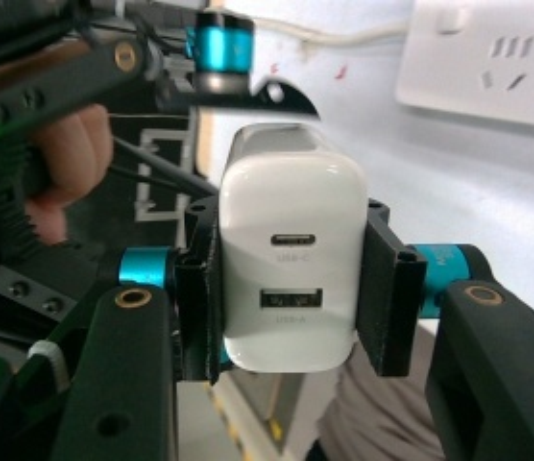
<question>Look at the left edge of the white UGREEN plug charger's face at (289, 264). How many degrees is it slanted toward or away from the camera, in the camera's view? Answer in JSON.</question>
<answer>{"direction": "toward", "degrees": 5}</answer>
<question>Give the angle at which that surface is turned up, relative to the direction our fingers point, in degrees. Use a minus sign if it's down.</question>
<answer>-1</answer>
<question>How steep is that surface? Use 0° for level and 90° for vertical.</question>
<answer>60 degrees.</answer>
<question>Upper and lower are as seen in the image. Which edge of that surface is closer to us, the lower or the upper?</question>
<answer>Upper.</answer>
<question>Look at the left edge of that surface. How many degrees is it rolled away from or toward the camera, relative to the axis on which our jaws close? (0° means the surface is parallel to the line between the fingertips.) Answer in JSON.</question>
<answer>{"direction": "away", "degrees": 2}</answer>
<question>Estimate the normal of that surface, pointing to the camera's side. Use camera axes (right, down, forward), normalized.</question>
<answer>x=0.03, y=0.33, z=-0.94</answer>
